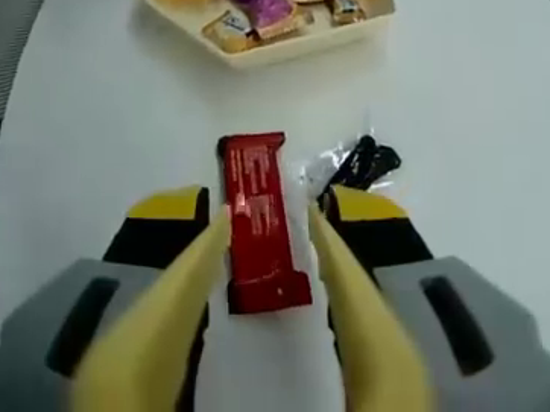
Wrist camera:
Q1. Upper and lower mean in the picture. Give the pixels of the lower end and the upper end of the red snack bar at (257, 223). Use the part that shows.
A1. (270, 311) and (246, 134)

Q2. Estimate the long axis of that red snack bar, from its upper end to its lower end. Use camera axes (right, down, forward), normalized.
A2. [0.15, 0.96, -0.26]

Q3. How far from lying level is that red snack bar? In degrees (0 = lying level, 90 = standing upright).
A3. 1 degree

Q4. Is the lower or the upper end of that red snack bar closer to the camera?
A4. lower

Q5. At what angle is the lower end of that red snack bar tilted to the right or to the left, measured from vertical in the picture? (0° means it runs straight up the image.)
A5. 8 degrees right

